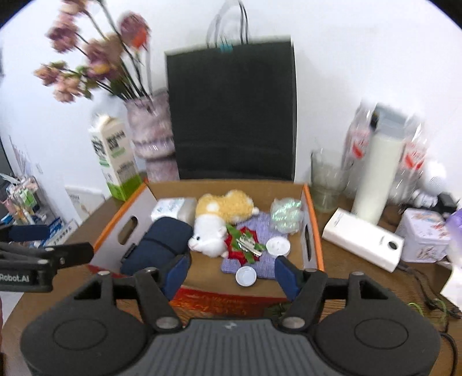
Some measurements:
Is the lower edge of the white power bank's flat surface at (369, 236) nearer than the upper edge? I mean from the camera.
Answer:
Yes.
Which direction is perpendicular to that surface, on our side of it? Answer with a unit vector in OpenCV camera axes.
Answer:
[-0.15, -0.81, -0.57]
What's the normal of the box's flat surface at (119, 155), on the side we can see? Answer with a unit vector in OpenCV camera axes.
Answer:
[0.87, 0.19, -0.45]
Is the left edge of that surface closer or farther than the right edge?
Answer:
Closer.
